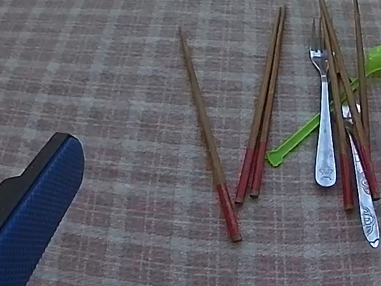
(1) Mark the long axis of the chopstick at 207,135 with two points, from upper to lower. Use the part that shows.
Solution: 180,27 and 237,241
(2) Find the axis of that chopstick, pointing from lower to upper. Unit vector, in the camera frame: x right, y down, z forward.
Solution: [-0.19, -0.86, 0.48]
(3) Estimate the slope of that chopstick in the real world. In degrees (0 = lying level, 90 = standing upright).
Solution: 1°
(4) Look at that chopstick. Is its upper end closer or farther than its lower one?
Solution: Farther
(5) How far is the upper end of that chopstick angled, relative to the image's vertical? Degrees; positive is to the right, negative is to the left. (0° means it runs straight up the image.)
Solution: -15
